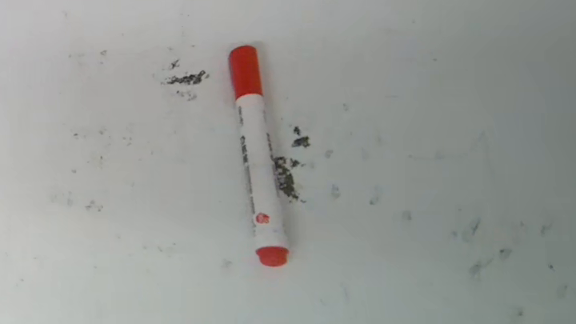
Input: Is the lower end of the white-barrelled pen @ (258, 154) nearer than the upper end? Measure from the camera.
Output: Yes.
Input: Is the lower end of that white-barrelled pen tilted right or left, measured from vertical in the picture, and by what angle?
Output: Right by 9 degrees.
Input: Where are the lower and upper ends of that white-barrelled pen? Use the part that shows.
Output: (275, 266) and (241, 45)
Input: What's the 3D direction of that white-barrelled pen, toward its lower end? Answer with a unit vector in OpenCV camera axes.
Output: (0.13, 0.88, -0.45)
